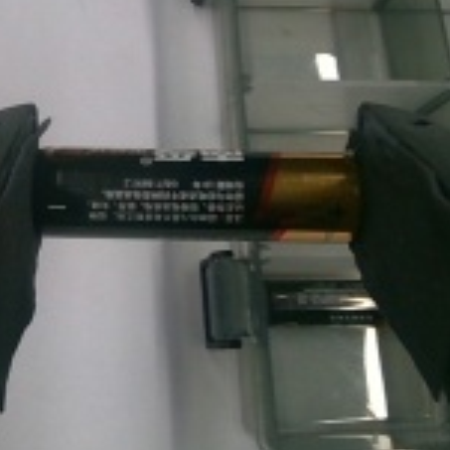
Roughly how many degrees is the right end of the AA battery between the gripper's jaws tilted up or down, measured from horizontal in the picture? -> 2° down
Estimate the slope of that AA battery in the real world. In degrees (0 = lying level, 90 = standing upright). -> 6°
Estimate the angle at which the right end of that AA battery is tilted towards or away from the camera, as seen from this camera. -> 3° away from the camera
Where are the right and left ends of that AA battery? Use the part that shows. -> (359, 202) and (35, 191)
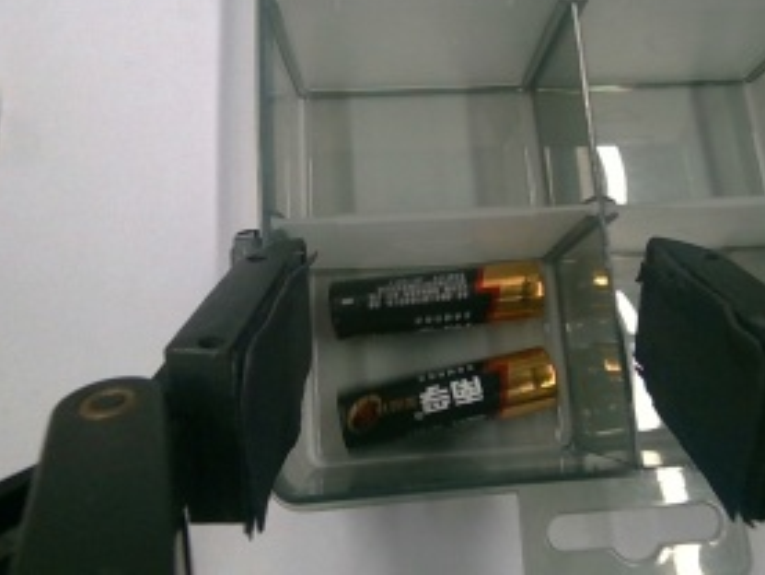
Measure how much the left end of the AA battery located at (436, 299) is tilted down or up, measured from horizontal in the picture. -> 7° down
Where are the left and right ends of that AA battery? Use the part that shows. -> (331, 312) and (541, 286)
